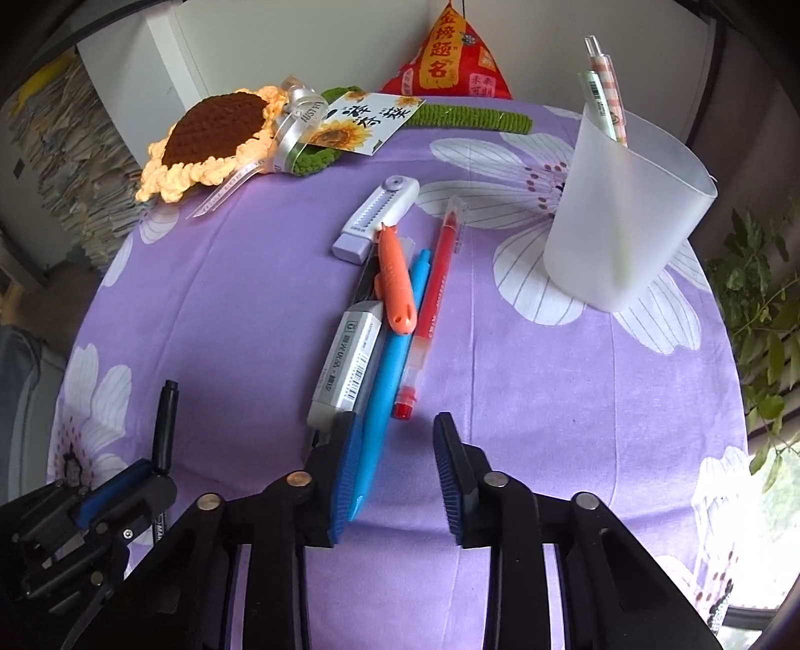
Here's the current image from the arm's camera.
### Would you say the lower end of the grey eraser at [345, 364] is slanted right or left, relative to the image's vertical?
left

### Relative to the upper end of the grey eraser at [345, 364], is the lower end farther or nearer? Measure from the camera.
nearer

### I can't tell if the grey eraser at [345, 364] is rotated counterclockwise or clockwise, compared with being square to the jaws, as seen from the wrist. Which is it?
clockwise

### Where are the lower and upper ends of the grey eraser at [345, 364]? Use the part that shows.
[319, 432] and [372, 297]

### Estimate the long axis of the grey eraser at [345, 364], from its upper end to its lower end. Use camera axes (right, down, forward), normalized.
(-0.33, 0.89, -0.33)

